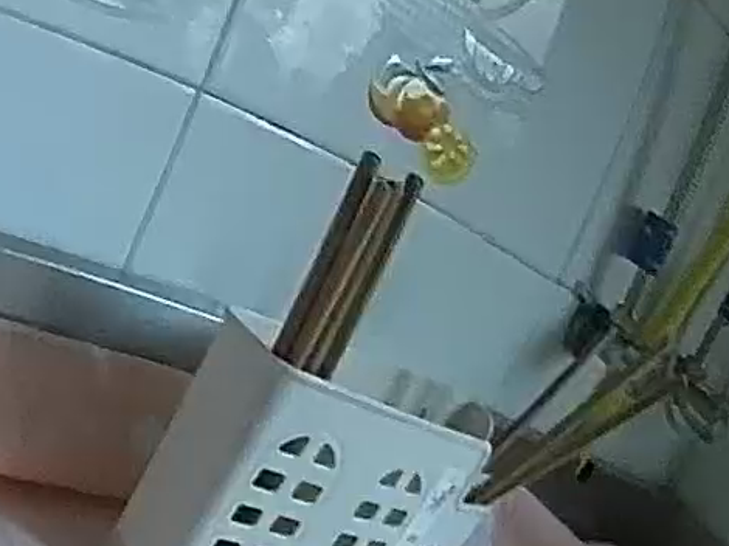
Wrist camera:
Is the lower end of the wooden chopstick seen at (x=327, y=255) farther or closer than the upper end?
farther
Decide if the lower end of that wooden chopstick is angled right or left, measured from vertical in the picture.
left
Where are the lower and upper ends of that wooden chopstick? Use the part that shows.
(x=279, y=359) and (x=372, y=151)
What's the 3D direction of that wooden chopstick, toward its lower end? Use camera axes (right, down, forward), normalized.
(-0.41, 0.77, 0.49)
